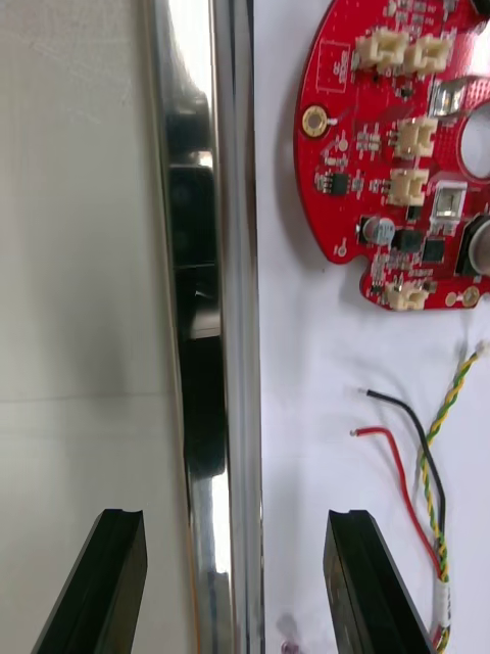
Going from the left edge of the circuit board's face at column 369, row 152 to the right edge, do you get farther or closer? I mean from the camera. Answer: farther
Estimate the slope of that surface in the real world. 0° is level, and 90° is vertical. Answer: 2°
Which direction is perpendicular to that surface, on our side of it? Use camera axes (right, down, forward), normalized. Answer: [0.13, 0.28, -0.95]
